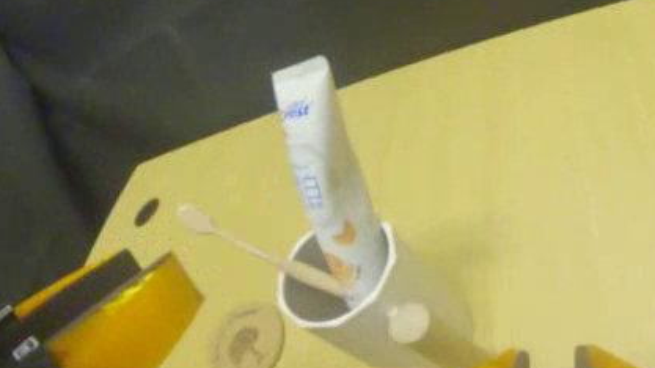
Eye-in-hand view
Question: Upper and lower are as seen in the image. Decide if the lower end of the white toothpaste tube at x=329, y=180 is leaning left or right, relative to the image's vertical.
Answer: Right.

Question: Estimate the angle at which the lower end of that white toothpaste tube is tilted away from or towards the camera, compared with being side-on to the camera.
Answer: 8° away.

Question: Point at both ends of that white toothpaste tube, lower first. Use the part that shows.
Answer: x=372, y=298 and x=297, y=60

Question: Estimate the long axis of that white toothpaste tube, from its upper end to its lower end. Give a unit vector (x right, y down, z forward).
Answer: (0.27, 0.95, 0.13)

